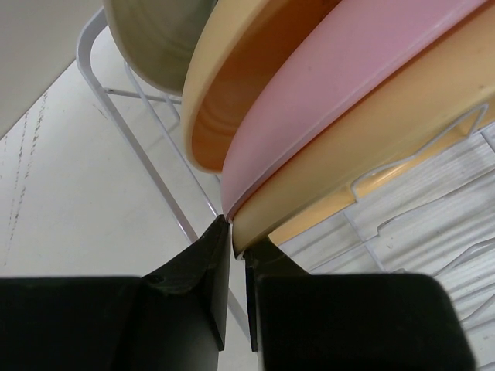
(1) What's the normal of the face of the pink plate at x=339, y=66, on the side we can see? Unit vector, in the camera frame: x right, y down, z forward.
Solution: x=-0.71, y=-0.08, z=-0.70
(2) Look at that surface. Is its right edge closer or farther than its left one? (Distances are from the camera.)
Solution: closer
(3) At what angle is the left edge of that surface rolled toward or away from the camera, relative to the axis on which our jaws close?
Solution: away by 45 deg
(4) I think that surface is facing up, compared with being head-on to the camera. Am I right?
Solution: yes
